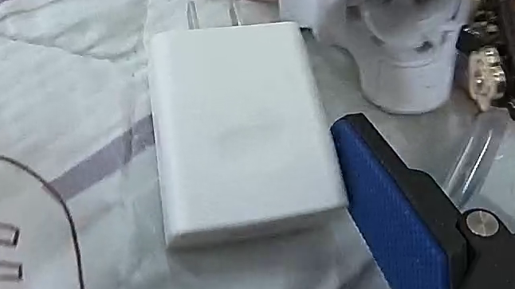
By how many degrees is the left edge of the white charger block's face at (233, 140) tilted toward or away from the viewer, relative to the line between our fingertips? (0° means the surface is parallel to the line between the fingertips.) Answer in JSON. {"direction": "away", "degrees": 2}
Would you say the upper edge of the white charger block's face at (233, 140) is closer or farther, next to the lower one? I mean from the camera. Farther
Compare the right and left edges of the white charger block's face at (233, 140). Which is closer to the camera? Left
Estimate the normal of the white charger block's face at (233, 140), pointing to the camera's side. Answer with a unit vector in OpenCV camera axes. x=0.21, y=-0.36, z=-0.91
